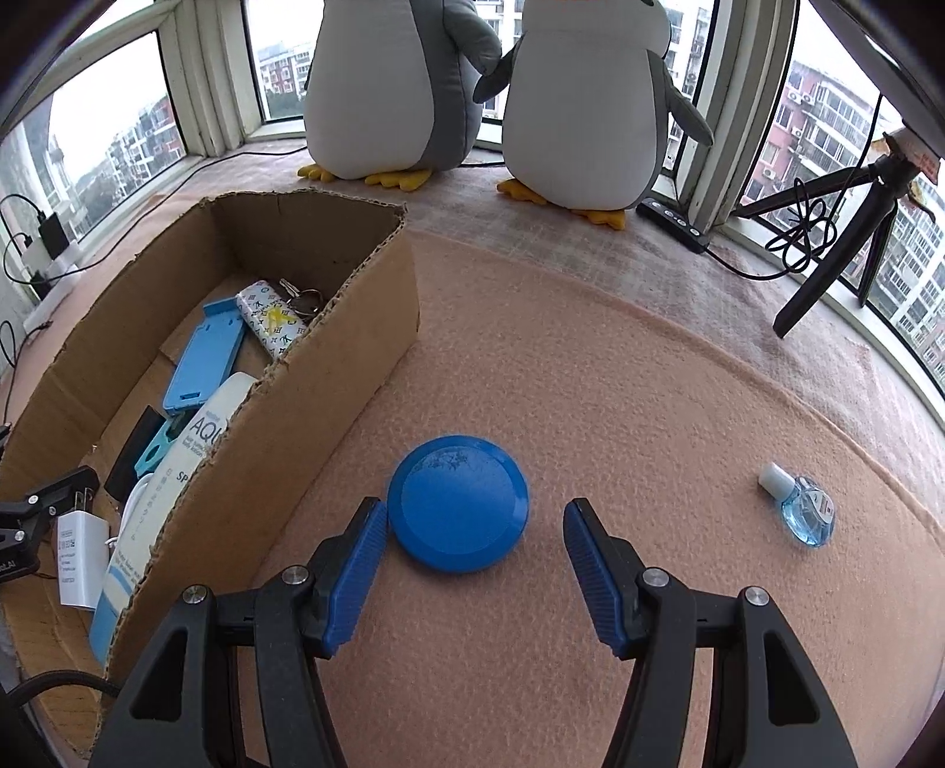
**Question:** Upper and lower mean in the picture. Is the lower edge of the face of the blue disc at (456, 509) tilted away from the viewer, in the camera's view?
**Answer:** no

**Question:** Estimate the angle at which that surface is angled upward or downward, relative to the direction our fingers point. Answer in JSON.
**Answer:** {"direction": "up", "degrees": 44}

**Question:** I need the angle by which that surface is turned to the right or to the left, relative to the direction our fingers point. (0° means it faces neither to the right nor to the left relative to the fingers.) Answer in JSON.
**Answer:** {"direction": "right", "degrees": 2}

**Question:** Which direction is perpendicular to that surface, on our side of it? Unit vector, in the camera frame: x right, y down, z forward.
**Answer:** [0.03, -0.55, -0.83]

